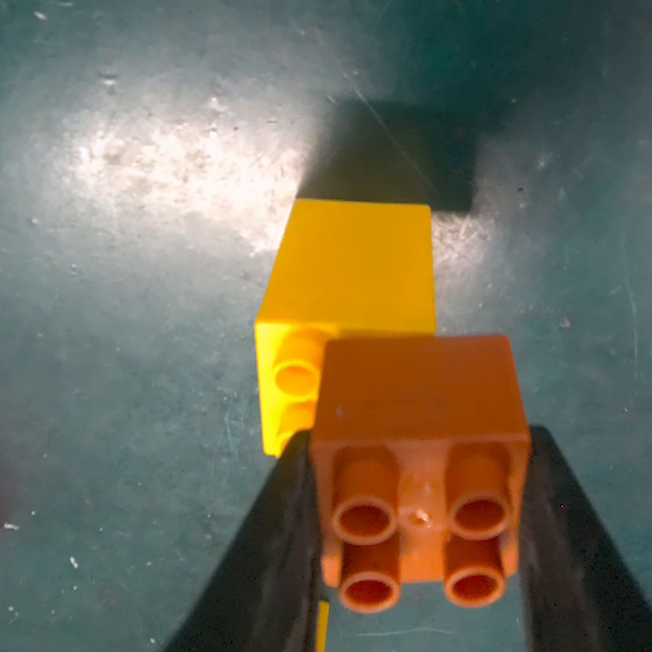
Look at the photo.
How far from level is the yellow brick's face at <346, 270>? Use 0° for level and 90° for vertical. 89°
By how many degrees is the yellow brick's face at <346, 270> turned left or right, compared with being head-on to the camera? right by 5°
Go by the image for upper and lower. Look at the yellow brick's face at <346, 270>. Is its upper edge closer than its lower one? no
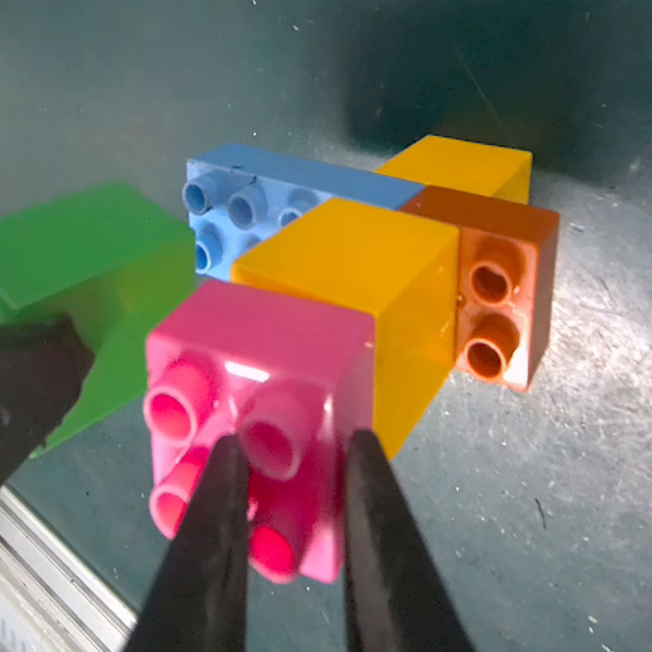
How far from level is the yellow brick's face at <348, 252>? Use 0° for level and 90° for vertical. 87°
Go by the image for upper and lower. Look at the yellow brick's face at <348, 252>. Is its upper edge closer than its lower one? no
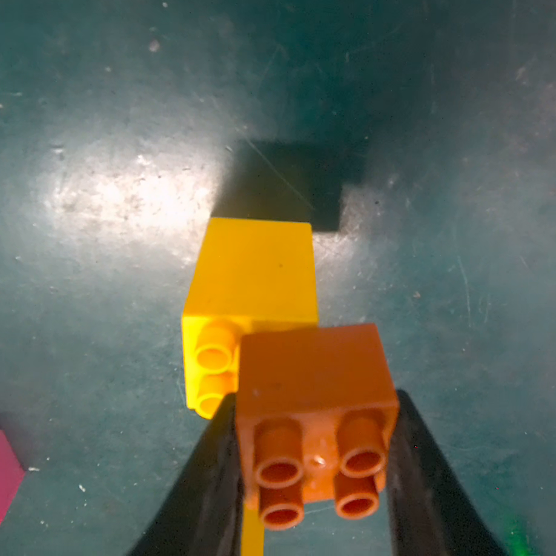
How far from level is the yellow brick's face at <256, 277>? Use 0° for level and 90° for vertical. 88°
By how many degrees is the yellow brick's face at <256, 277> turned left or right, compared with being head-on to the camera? right by 4°
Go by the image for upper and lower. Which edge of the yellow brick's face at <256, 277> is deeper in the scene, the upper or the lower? upper
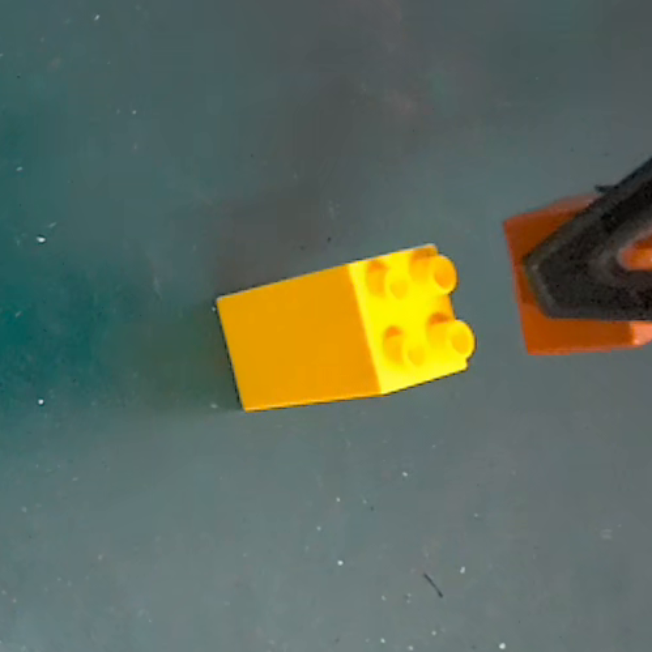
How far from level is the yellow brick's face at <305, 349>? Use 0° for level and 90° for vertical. 87°
